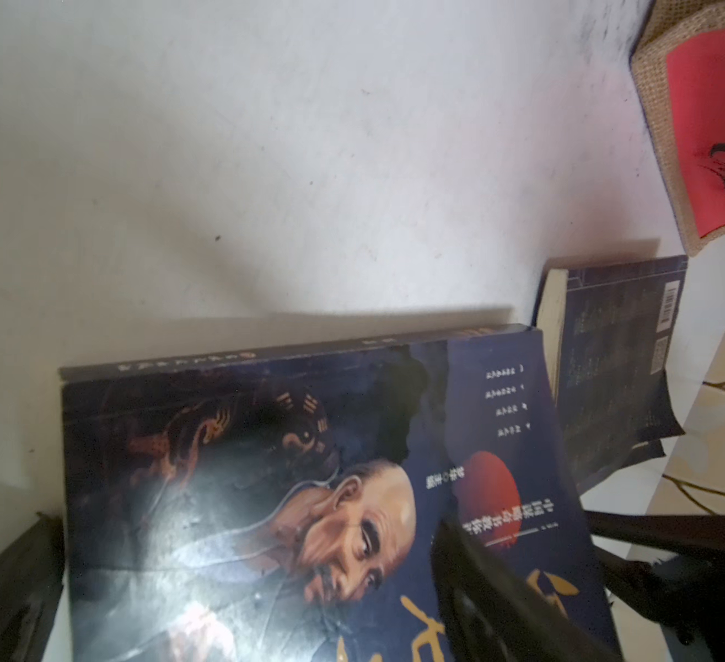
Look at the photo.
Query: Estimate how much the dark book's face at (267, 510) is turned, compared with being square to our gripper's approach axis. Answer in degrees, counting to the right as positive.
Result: 27
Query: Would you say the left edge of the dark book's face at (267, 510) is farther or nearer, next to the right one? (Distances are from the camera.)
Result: Nearer
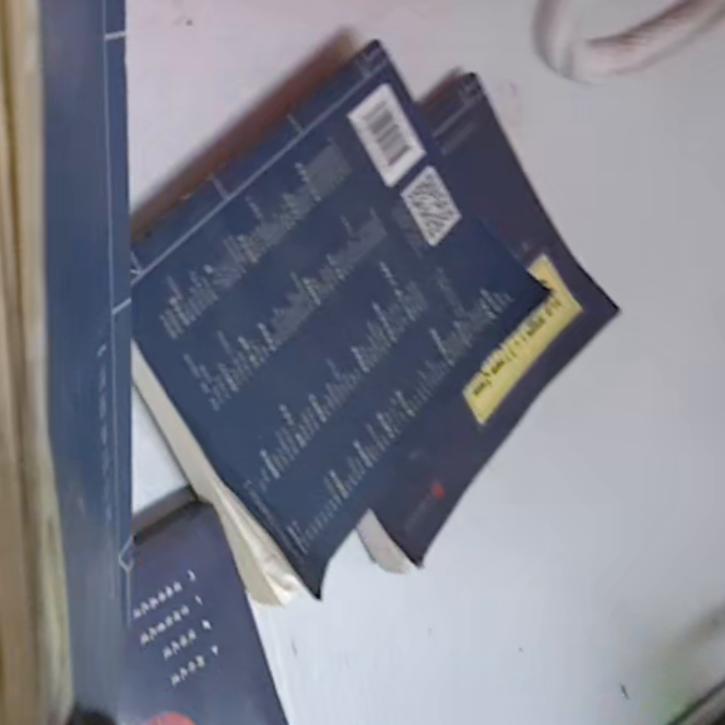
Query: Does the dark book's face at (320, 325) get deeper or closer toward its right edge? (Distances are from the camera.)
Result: Deeper
